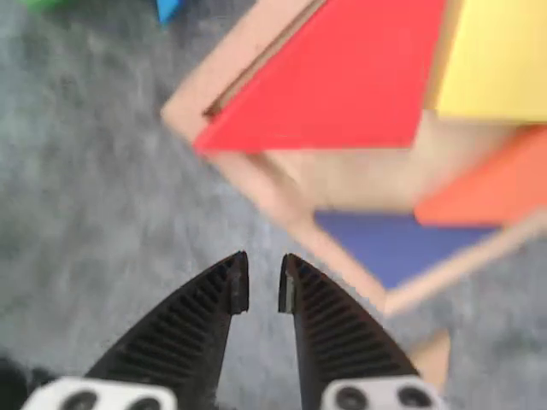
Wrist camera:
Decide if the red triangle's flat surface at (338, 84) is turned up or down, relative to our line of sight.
Down.

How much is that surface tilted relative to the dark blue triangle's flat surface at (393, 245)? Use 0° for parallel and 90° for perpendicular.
1 degree.

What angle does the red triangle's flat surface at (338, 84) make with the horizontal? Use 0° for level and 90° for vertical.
1 degree.

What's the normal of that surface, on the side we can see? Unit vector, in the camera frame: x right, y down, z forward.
x=0.00, y=0.54, z=-0.84

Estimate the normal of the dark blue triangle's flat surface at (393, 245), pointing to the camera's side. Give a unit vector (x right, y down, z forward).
x=-0.02, y=0.53, z=-0.84

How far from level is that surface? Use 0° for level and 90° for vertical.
0 degrees.

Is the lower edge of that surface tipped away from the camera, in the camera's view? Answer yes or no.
Yes.

